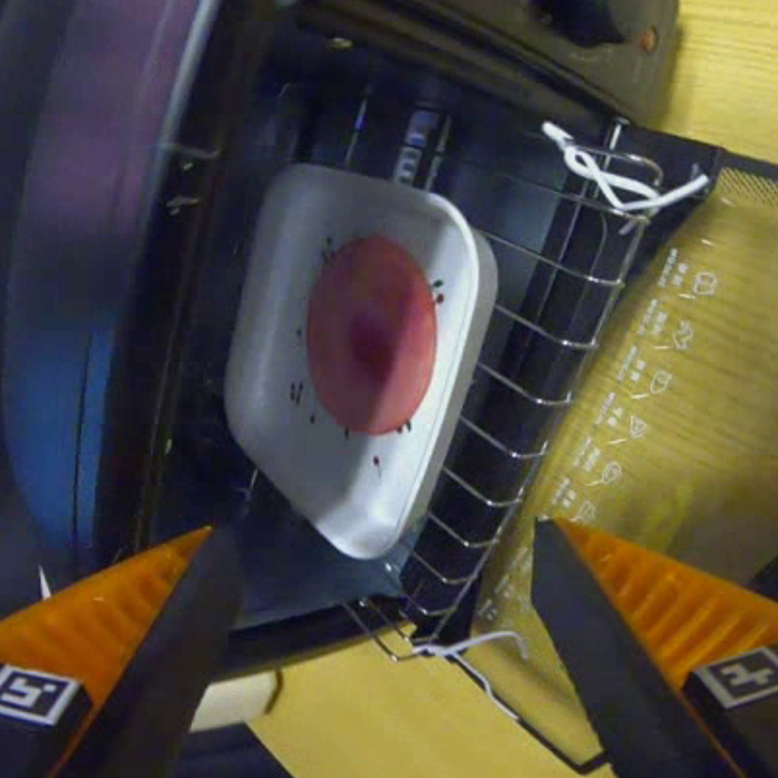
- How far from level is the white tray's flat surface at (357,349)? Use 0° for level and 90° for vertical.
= 2°.
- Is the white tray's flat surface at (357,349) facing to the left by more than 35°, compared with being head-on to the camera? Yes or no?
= Yes.
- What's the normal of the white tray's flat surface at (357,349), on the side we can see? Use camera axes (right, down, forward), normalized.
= [-0.73, 0.08, -0.67]
